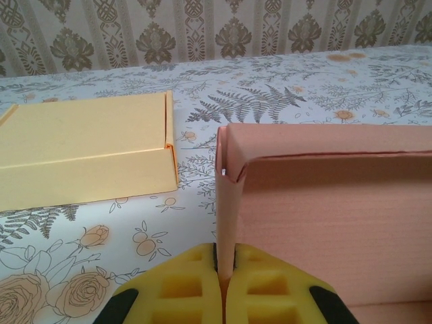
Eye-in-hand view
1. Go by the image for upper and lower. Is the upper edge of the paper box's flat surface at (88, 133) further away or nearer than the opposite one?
Further away
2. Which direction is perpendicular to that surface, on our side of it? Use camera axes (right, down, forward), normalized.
[-0.02, -0.78, -0.63]
